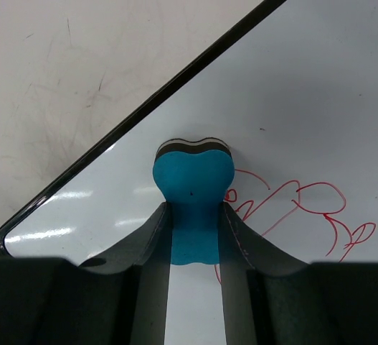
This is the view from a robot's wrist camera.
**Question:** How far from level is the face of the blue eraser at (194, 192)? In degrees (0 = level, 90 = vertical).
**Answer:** 40 degrees

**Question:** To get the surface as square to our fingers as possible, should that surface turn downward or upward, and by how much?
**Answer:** turn it down by 22 degrees

